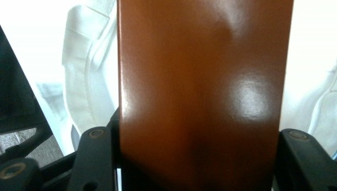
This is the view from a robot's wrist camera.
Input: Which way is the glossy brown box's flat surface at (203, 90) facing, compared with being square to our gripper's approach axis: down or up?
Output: Up
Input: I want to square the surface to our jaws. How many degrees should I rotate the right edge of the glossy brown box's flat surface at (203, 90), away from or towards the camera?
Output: Turn it 3 deg away from the camera
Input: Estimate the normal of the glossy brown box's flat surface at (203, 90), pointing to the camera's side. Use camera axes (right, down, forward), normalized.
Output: (-0.04, 0.14, -0.99)
